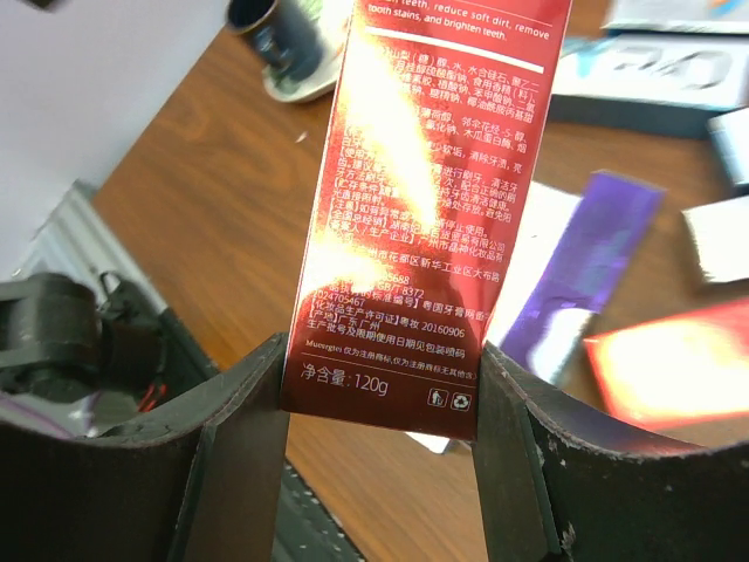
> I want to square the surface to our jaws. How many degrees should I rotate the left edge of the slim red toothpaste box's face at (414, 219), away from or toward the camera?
turn it away from the camera by 2 deg
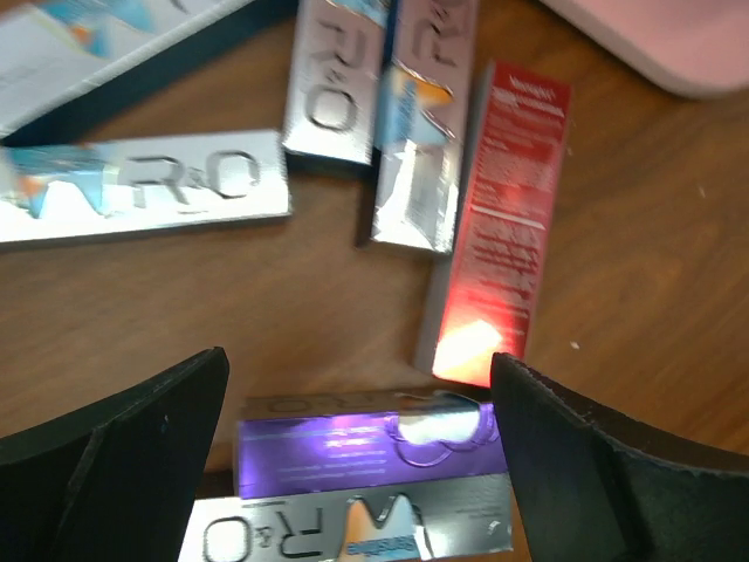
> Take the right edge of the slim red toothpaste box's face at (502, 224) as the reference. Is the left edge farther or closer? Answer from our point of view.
closer
